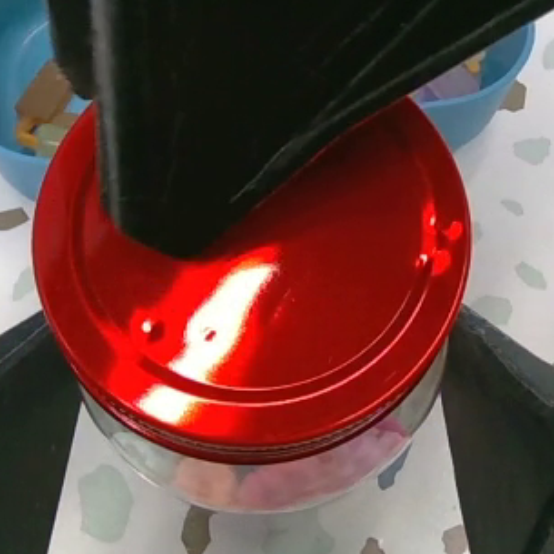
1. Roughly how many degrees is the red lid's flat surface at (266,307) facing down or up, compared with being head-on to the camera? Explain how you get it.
Normal (right, down, forward): x=0.00, y=-0.31, z=-0.95
Result: 15 deg up.
